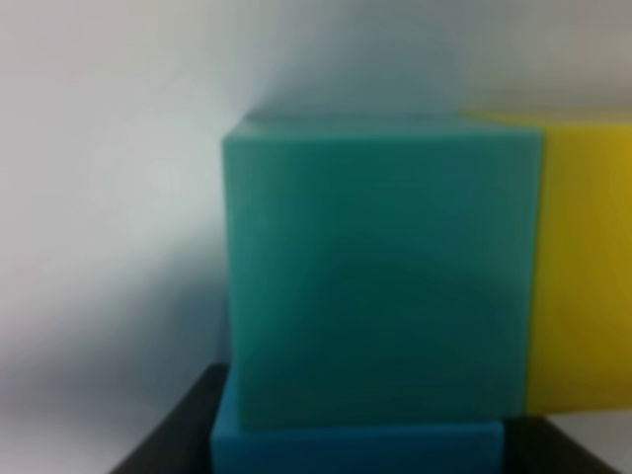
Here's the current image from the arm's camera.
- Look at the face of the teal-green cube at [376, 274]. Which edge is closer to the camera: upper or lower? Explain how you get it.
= Normal (right, down, forward): (0.10, 0.31, -0.95)
Result: the upper edge
